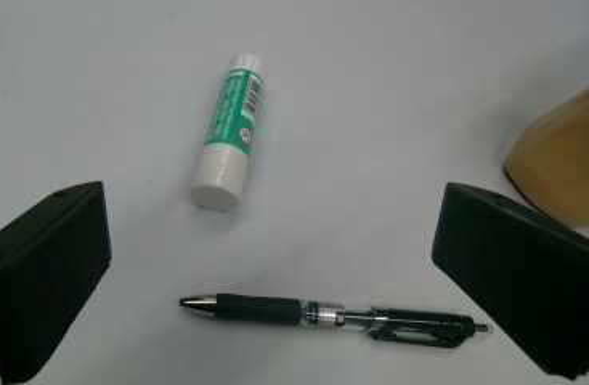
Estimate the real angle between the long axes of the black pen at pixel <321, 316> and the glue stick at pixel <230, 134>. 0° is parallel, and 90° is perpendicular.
86°.
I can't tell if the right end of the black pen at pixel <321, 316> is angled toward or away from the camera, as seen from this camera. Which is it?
Away.
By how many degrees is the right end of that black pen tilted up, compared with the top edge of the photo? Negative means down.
-6
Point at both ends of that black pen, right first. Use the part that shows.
<491, 335> and <180, 300>
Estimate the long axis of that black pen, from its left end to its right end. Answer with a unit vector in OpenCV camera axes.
(0.96, 0.15, 0.23)
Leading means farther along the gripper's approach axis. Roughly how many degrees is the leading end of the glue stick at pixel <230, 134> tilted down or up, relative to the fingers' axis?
Up by 44°.
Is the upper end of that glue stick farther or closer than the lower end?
Farther.
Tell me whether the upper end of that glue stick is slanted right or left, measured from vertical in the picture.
Right.
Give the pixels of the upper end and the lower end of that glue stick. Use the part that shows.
<249, 54> and <213, 209>
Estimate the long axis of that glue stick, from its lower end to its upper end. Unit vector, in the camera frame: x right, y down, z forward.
(0.10, -0.87, 0.48)
